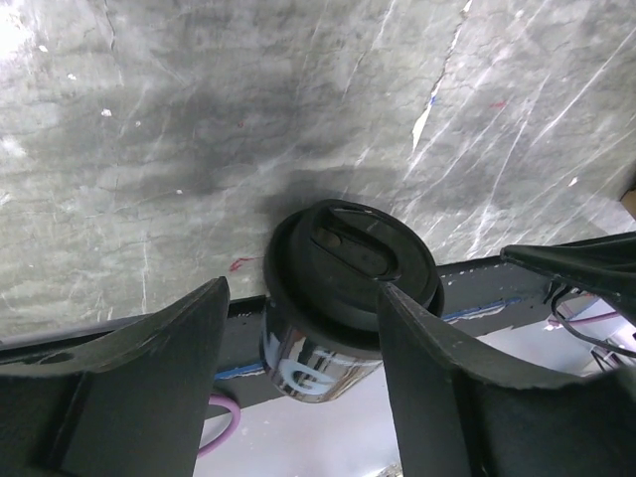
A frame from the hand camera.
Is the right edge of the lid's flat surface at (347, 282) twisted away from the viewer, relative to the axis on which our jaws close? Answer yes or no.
yes
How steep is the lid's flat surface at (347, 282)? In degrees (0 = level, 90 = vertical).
77 degrees
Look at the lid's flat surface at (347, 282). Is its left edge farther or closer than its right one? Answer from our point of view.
closer
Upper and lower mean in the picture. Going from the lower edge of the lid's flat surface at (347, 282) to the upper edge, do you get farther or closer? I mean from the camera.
farther
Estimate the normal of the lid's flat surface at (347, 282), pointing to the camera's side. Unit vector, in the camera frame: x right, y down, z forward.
[0.19, -0.60, -0.78]
